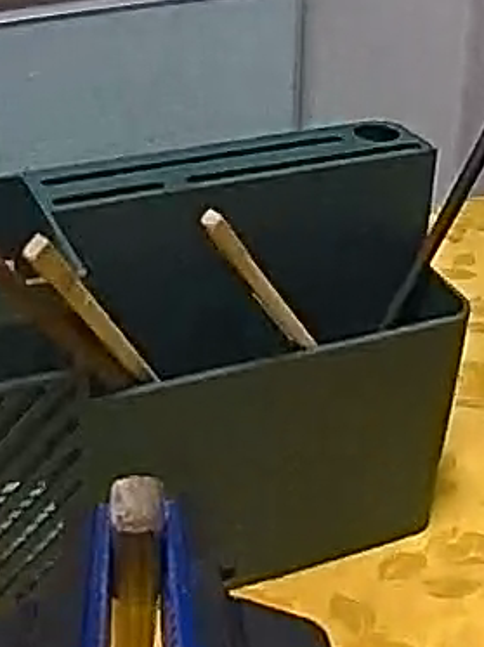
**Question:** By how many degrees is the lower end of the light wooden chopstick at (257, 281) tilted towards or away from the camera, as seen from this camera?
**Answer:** 49° away

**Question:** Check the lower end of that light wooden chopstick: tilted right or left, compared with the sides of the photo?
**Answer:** Right

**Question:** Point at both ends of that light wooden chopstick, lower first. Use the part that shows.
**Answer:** (310, 352) and (203, 210)

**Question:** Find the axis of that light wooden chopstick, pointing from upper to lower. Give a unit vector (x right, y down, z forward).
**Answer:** x=0.41, y=0.50, z=0.76

